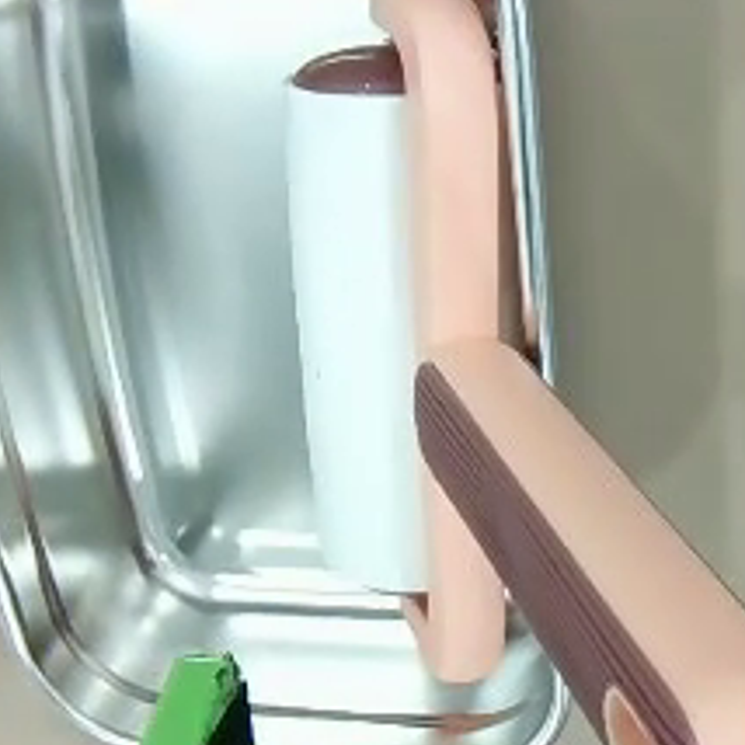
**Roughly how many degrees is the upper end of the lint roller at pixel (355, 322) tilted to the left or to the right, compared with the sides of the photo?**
Left by 3 deg.

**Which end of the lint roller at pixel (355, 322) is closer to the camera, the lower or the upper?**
Upper.

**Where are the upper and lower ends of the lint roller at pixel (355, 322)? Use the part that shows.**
(345, 48) and (374, 595)

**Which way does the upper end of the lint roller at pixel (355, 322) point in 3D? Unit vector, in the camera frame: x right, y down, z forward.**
[-0.05, -0.92, -0.38]

